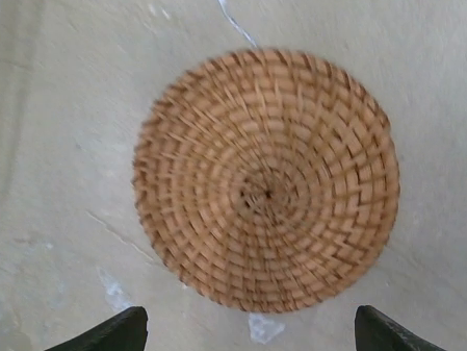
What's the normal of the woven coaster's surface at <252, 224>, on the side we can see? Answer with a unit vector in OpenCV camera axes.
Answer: x=-0.18, y=0.23, z=-0.96
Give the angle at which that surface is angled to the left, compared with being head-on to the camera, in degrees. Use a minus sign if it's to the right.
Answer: 8
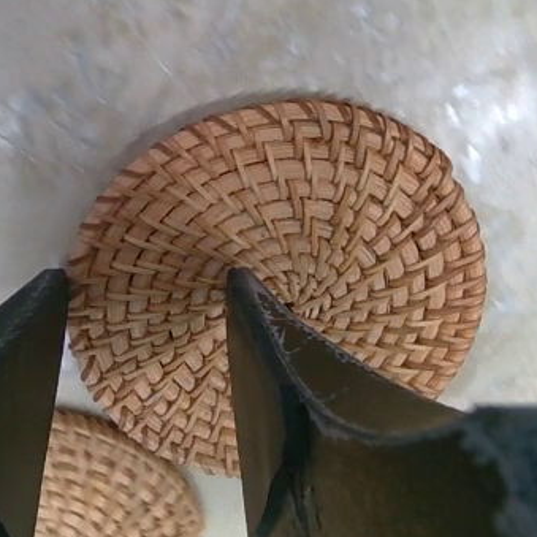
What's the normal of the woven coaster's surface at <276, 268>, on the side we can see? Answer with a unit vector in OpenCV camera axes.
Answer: x=0.21, y=0.39, z=-0.90
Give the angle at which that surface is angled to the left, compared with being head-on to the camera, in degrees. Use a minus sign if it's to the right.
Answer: -14
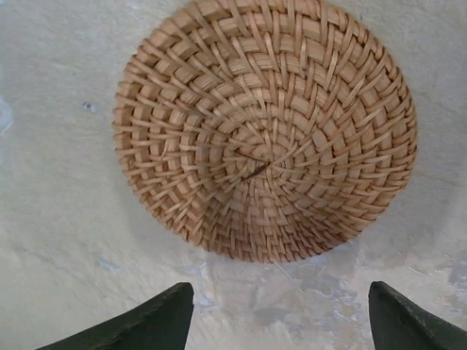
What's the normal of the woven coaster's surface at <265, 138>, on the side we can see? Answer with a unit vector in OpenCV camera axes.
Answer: x=-0.14, y=0.52, z=-0.84
